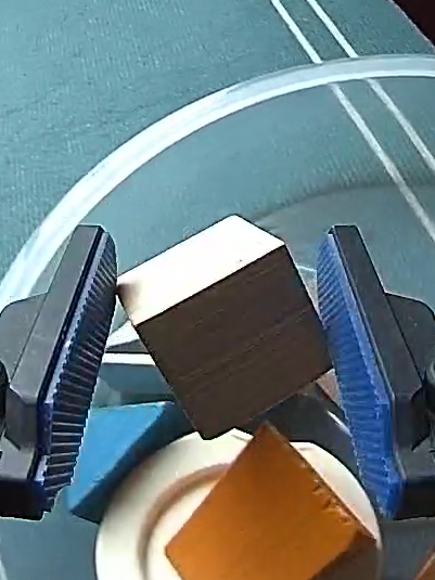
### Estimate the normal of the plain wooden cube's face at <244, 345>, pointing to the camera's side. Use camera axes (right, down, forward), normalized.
[0.28, 0.36, -0.89]

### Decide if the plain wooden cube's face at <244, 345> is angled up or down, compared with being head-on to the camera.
down

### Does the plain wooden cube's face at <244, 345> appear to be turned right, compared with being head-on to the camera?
yes

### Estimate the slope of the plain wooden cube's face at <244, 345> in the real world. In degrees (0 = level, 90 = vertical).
56 deg

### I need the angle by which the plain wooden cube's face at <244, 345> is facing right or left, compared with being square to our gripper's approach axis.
right by 17 deg

